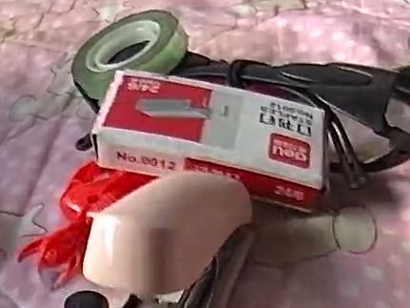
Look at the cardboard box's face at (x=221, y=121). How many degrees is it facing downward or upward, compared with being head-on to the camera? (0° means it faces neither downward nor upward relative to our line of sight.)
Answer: 47 degrees upward
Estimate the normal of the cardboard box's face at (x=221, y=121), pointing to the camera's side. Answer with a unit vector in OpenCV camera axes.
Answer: [0.10, -0.69, -0.72]
